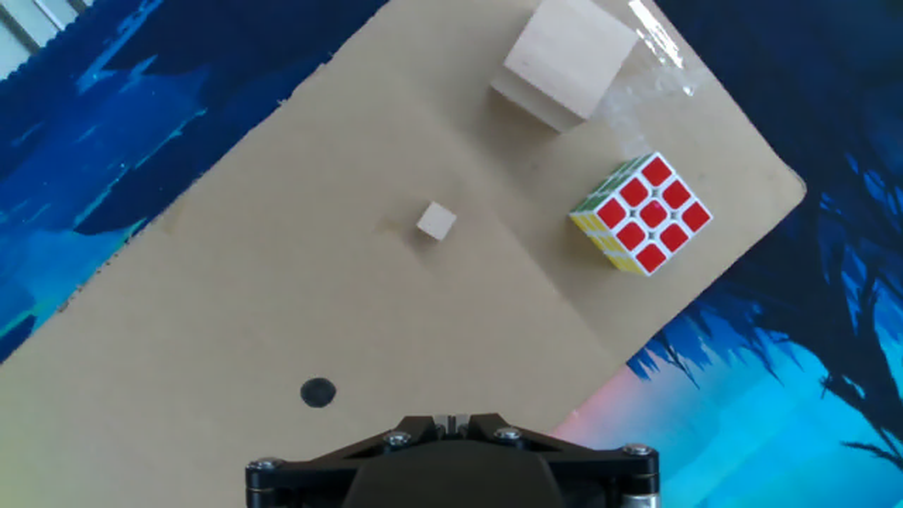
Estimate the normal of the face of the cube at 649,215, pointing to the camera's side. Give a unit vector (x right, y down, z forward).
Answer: x=0.07, y=0.04, z=-1.00
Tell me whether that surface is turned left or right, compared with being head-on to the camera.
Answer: right
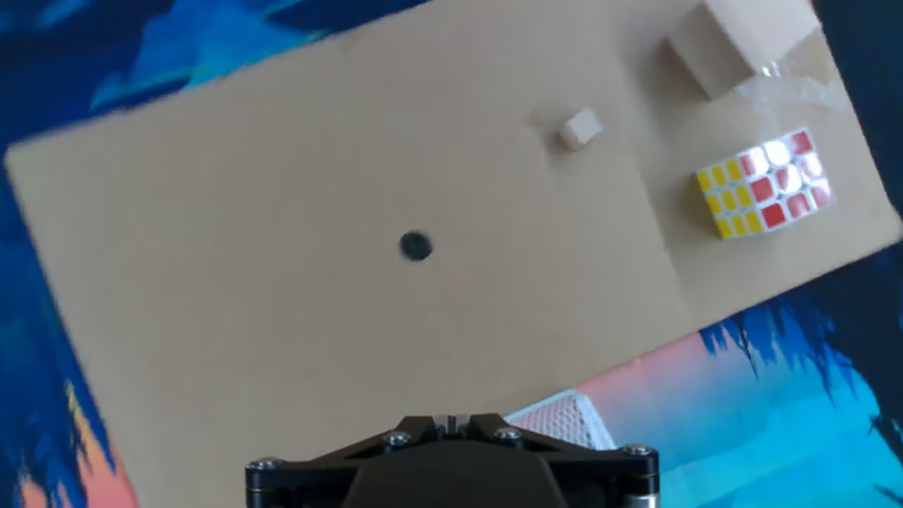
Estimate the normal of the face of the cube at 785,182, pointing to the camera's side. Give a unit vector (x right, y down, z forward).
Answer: x=0.10, y=-0.09, z=-0.99
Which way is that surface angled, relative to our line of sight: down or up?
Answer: up
